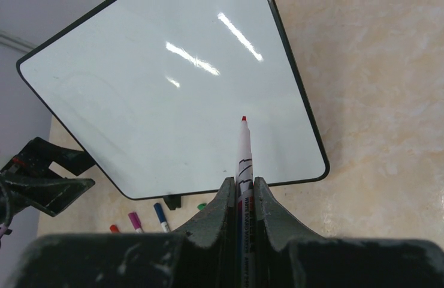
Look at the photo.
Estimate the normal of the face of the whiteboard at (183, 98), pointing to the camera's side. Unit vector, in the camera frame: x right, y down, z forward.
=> [-0.37, 0.58, -0.72]
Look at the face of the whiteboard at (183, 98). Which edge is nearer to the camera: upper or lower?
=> upper
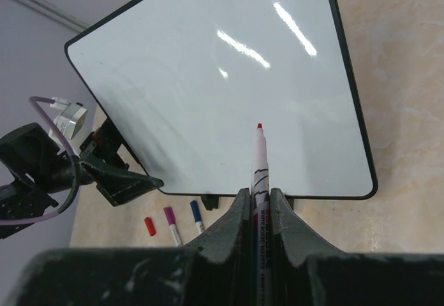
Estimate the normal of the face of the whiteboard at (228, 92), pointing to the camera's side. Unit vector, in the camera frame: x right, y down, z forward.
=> [-0.53, 0.57, -0.63]
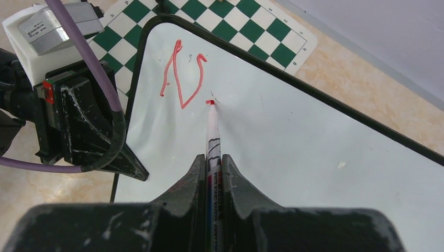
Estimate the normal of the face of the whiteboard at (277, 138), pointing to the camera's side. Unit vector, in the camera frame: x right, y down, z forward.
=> [-0.29, 0.49, -0.82]
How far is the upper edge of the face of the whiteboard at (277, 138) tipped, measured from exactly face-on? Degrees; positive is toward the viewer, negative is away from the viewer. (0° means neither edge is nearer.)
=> 33
